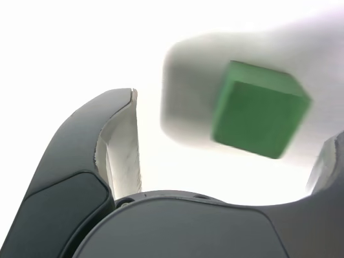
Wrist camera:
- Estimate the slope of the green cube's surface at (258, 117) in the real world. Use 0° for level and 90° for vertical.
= 2°.
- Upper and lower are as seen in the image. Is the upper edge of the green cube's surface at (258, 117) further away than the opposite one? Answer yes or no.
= No.
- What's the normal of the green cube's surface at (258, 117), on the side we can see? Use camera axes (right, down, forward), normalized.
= x=-0.15, y=0.47, z=-0.87
